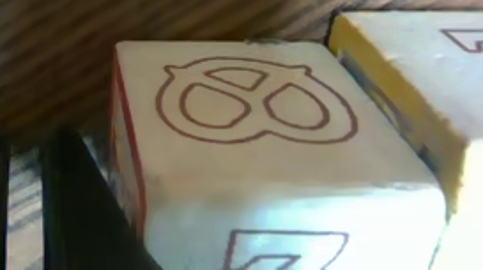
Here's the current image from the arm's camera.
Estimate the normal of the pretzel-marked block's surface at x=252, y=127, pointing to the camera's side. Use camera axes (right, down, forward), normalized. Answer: [0.13, -0.76, -0.64]
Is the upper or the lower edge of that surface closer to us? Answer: lower
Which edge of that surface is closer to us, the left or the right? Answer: left
